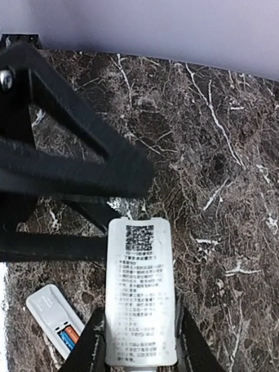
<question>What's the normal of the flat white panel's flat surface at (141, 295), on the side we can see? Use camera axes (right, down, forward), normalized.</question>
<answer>(0.05, -0.54, -0.84)</answer>
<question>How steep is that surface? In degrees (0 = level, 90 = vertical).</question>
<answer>12 degrees</answer>
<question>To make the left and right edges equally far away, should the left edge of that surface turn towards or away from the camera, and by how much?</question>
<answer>Turn it away from the camera by 3 degrees</answer>
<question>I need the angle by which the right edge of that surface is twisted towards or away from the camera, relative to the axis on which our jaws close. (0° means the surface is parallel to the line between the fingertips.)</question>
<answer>Away by 3 degrees</answer>
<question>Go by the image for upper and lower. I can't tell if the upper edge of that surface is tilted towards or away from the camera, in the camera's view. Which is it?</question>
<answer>Away</answer>
